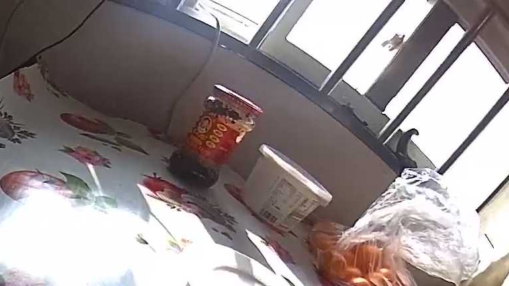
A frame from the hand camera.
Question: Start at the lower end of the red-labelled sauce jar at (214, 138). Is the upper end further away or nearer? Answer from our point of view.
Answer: nearer

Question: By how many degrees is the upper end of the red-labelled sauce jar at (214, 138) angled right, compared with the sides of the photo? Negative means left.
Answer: 35

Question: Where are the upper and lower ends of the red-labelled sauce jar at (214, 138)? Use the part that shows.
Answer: (244, 97) and (184, 181)

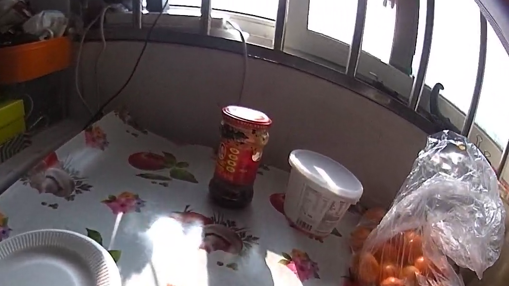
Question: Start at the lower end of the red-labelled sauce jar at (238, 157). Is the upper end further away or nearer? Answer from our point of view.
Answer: nearer

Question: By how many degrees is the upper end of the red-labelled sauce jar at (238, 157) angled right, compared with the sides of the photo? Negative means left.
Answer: 10

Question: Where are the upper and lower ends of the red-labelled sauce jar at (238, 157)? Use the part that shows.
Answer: (246, 107) and (227, 207)

